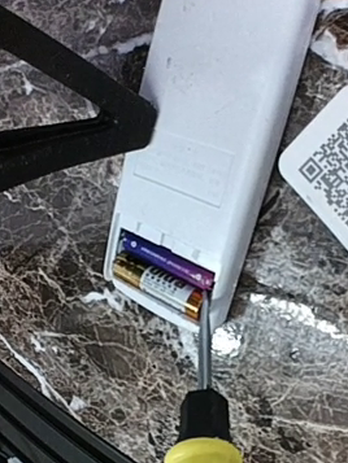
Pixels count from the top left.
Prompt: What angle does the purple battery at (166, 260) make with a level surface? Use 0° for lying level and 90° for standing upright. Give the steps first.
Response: Ends: left (119, 237); right (213, 284)
Axis, right to left (right, down, forward): (-0.78, -0.36, 0.51)
Up: (-0.58, 0.12, -0.80)
Result: 0 degrees

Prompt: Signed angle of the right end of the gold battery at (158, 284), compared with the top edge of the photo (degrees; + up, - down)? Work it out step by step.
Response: Ends: right (204, 307); left (113, 262)
Result: -27

